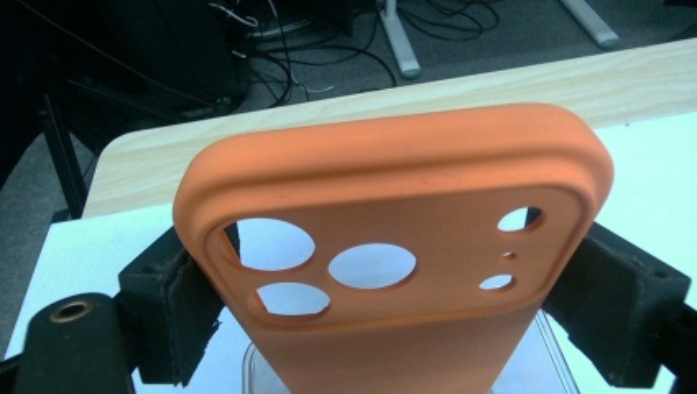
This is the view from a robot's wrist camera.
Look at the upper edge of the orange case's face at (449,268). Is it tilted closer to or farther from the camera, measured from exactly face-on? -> Closer.
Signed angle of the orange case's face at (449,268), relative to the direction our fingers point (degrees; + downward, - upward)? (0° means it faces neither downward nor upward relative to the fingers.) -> 25
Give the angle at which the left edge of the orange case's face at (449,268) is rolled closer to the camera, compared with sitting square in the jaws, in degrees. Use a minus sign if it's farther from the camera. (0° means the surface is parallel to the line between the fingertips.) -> 2
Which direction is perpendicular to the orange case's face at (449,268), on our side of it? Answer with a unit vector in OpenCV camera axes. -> [0.03, 0.67, -0.74]
